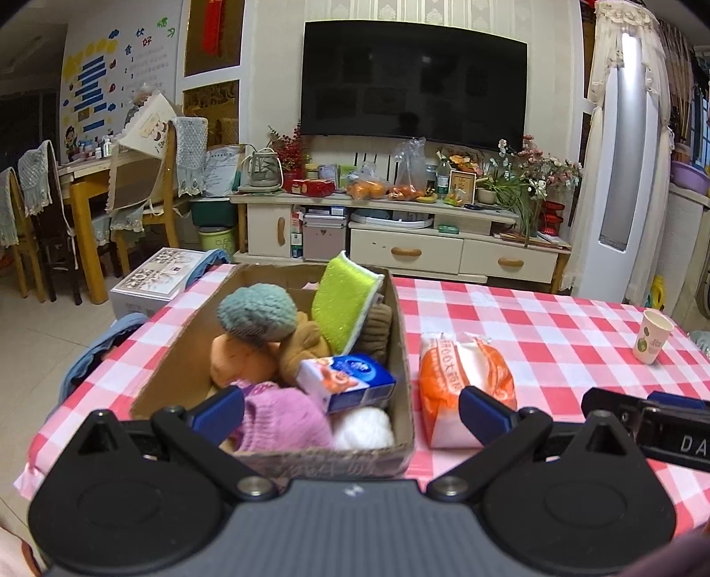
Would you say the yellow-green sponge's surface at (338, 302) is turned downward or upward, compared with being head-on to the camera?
Up

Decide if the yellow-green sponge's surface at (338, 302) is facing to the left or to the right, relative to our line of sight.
Left

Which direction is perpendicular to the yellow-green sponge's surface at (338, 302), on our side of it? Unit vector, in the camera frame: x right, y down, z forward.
[-0.82, -0.30, -0.48]

